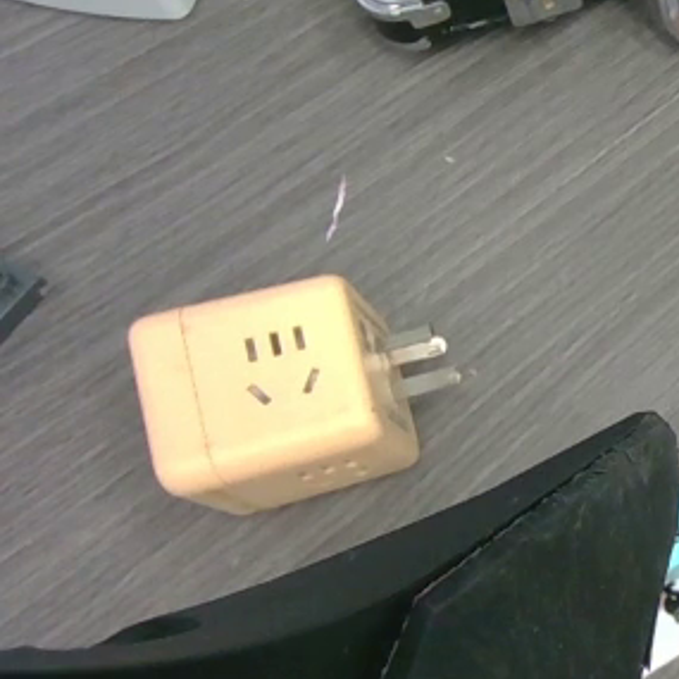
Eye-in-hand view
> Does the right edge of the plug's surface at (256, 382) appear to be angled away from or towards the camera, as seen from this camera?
towards the camera
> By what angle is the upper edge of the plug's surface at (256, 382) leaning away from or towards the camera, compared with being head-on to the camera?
away from the camera by 15 deg
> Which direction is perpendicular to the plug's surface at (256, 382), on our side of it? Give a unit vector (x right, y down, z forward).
(-0.27, -0.28, -0.92)
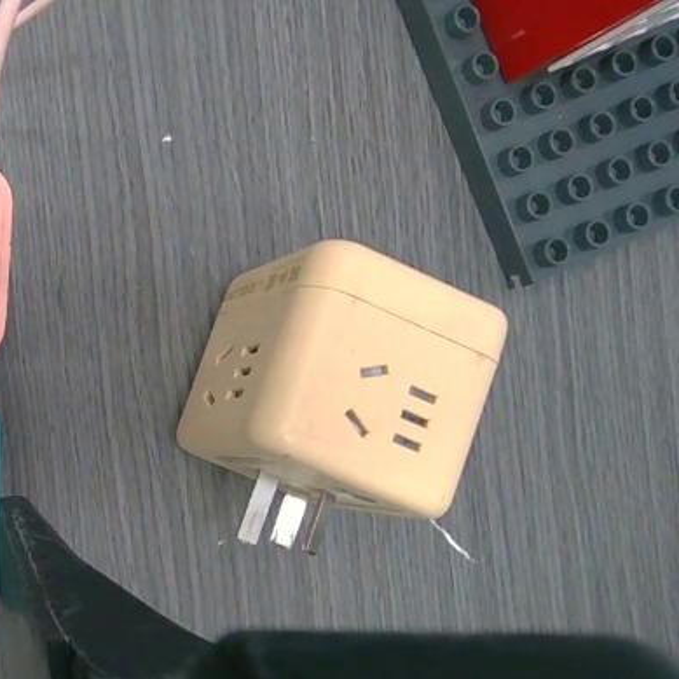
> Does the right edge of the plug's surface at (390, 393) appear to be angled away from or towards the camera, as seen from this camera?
away from the camera
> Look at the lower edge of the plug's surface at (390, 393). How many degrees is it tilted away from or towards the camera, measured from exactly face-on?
towards the camera by 4 deg
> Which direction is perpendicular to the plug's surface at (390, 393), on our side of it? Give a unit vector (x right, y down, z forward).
(0.55, -0.11, -0.83)
